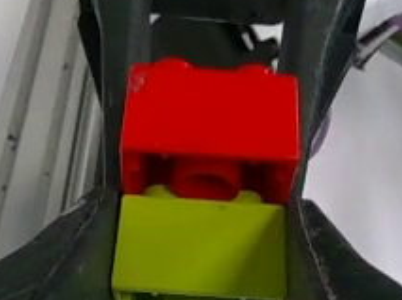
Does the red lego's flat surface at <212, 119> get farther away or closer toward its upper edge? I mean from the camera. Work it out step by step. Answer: Normal (right, down, forward): [0.04, -0.51, -0.86]
Result: farther away
